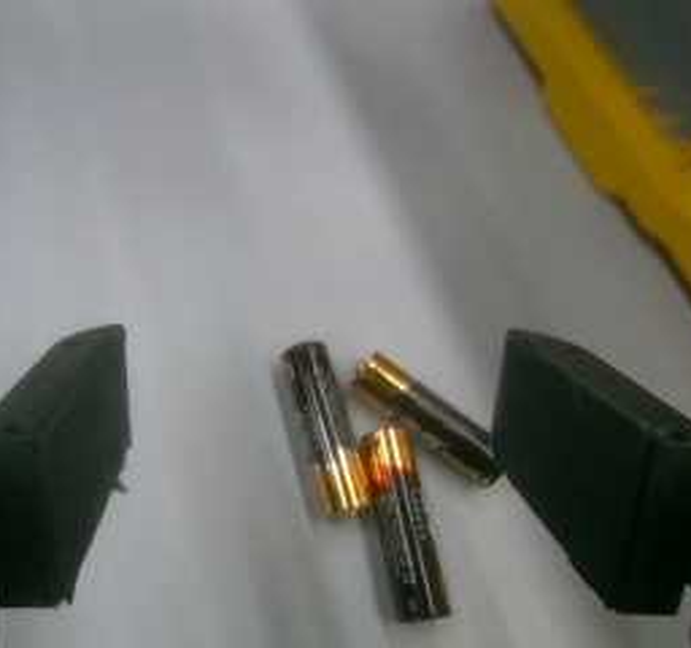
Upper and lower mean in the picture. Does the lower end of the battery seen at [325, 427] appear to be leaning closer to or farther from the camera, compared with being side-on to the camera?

Closer to the camera

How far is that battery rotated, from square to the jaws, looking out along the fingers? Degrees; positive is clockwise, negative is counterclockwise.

-18

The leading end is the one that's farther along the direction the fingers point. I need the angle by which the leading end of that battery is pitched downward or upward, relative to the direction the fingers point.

49 degrees upward

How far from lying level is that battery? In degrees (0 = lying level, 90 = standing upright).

2 degrees

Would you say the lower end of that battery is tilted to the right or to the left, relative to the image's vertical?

To the right

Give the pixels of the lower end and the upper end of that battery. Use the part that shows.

[350, 515] and [301, 344]

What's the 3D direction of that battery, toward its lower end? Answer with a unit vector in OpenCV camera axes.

[0.29, 0.90, -0.34]

